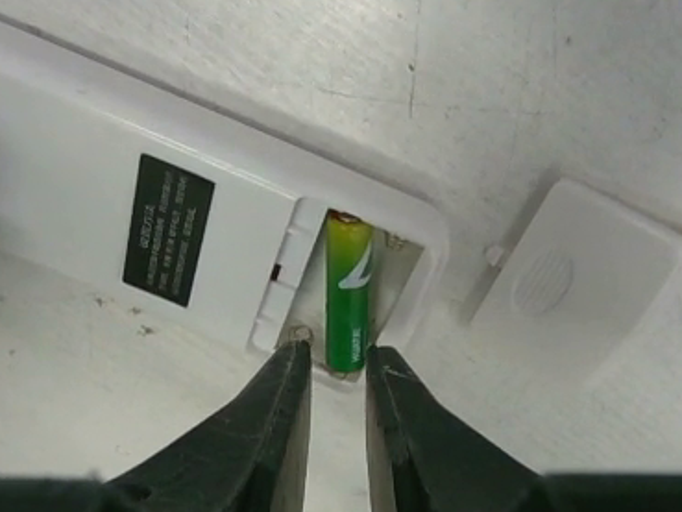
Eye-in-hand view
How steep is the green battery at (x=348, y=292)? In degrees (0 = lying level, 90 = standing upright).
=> 0 degrees.
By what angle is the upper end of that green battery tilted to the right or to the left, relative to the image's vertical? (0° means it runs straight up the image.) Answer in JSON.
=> {"direction": "right", "degrees": 2}
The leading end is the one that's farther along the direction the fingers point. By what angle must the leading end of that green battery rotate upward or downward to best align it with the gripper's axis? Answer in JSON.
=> {"turn": "down", "degrees": 75}
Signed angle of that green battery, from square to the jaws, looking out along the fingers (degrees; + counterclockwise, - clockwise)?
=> -1
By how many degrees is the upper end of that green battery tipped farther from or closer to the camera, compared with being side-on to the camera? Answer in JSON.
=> {"direction": "closer", "degrees": 37}
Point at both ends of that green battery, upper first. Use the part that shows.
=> (x=350, y=212) and (x=345, y=372)
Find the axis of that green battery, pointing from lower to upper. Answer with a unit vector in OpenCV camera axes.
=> (0.02, -0.83, -0.55)
